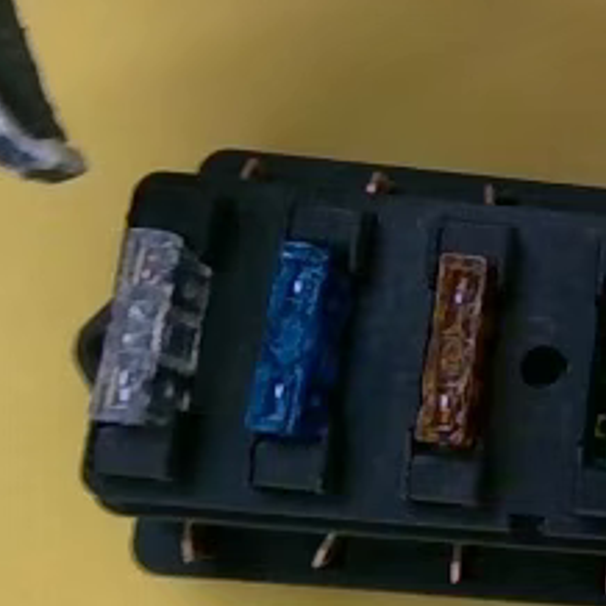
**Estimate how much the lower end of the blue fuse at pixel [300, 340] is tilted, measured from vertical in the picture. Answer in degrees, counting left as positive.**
9

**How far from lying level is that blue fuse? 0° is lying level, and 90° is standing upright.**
2°

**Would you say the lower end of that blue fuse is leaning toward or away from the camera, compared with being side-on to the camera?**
toward

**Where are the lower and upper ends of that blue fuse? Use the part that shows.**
[284, 438] and [316, 244]

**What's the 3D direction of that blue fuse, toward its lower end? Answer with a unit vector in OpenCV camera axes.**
x=-0.15, y=0.97, z=-0.18

